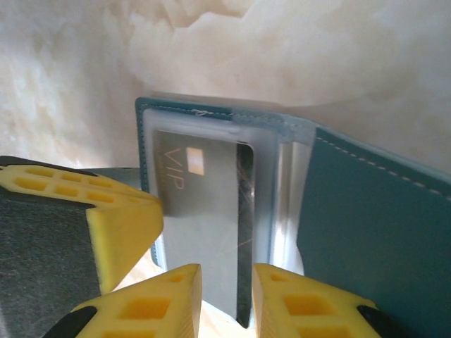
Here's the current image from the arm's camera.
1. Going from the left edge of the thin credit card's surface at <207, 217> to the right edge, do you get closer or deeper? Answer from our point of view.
closer
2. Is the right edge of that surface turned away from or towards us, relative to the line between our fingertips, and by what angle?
35° towards us
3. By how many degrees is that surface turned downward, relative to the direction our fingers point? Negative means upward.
-6
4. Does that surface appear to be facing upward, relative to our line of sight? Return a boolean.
false
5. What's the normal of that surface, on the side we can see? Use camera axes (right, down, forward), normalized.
x=-0.57, y=0.27, z=-0.77
